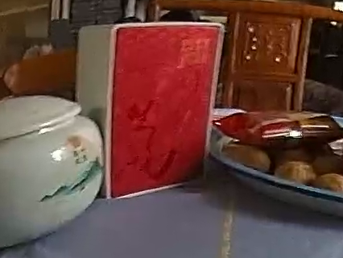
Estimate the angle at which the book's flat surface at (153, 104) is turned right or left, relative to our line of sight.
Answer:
24 degrees right
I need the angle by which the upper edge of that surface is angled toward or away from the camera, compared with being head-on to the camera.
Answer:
10 degrees toward
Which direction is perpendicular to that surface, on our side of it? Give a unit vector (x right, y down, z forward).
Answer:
[0.44, 0.21, -0.87]
